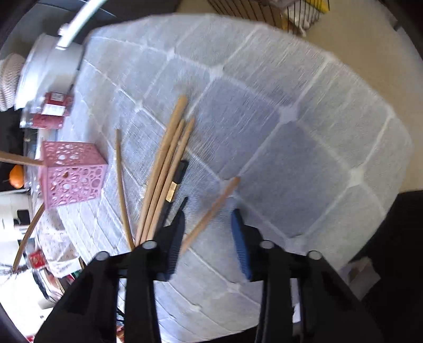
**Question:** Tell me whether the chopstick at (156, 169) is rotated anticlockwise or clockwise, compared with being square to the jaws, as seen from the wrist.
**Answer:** Clockwise.

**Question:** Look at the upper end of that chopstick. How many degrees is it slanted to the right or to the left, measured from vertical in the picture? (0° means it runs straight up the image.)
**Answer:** Right by 18°.

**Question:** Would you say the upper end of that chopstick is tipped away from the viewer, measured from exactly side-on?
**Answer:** No.

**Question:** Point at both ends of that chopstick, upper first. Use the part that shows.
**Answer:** (185, 95) and (136, 245)

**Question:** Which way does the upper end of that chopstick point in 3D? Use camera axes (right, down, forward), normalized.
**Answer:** [0.40, -0.88, -0.25]

